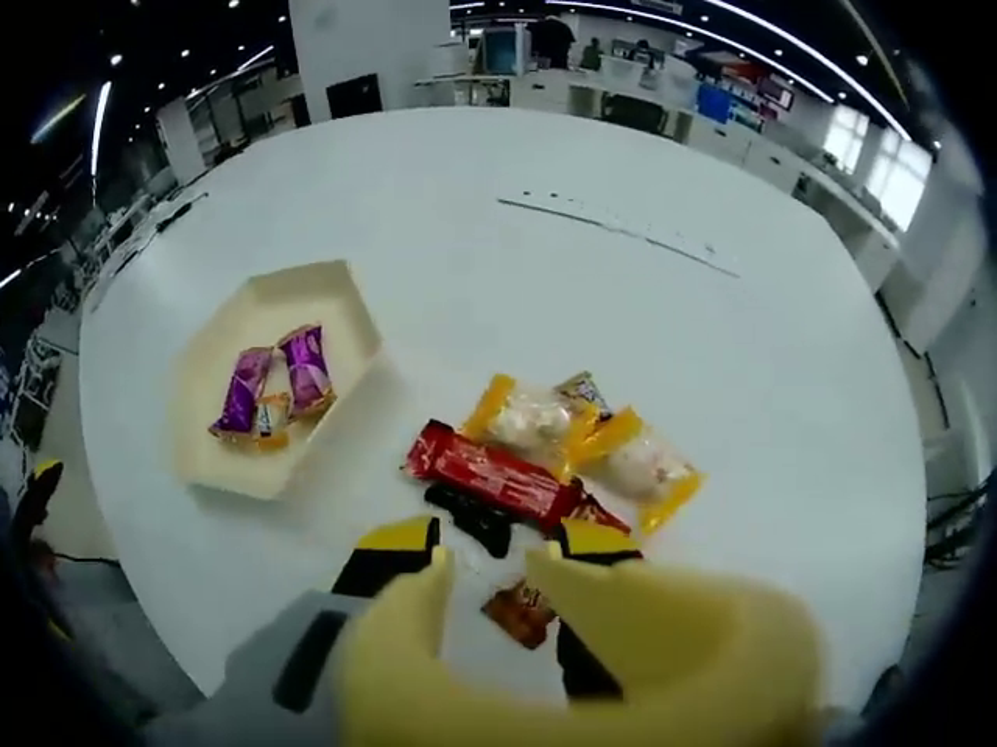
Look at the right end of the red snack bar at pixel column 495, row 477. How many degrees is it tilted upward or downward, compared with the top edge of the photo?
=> 23° down.
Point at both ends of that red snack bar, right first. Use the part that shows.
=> column 578, row 510 and column 414, row 441
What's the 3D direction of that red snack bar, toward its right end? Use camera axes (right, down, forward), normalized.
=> [0.92, 0.34, -0.21]
